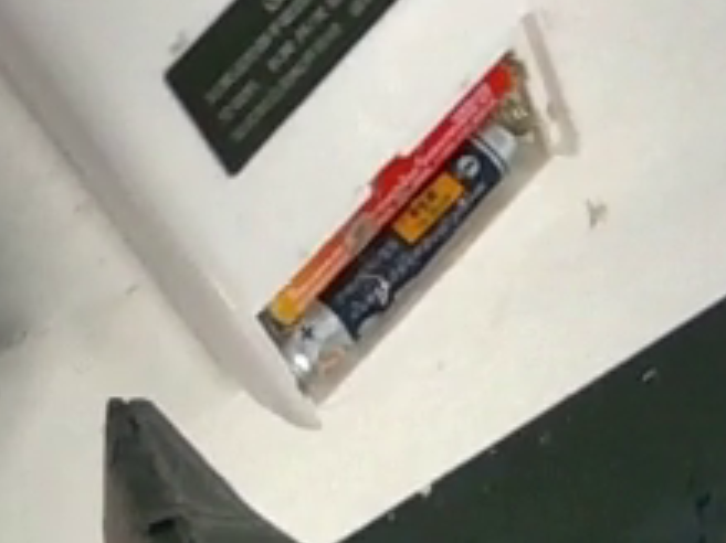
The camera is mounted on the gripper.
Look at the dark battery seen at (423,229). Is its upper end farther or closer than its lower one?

farther

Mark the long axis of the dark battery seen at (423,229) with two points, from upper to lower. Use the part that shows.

(511,132) and (338,322)

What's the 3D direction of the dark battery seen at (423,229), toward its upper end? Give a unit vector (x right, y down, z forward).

[0.63, -0.71, 0.32]

